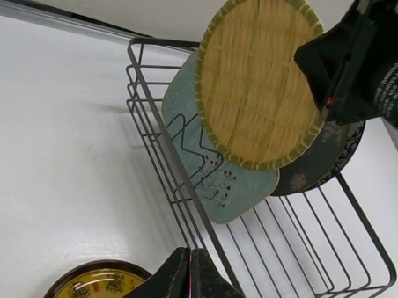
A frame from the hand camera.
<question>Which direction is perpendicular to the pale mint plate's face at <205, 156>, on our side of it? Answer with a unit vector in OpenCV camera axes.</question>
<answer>[-0.70, -0.03, -0.71]</answer>
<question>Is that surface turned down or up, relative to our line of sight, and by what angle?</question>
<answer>up by 1 degree</answer>
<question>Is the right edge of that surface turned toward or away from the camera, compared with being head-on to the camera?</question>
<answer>toward the camera</answer>
